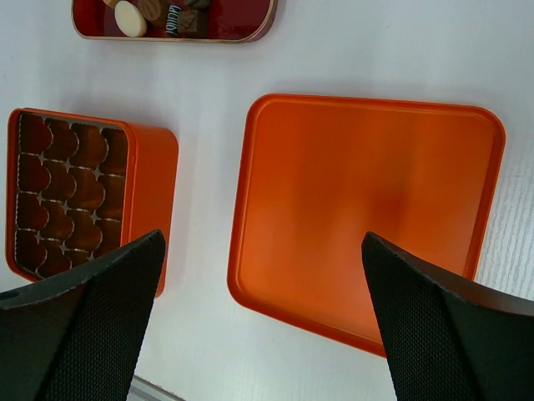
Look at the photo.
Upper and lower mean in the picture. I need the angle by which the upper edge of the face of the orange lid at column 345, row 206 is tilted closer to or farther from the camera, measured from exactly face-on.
6 degrees closer
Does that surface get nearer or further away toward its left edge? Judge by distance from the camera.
further away
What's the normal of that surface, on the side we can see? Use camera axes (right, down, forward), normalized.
(-0.43, 0.08, -0.90)
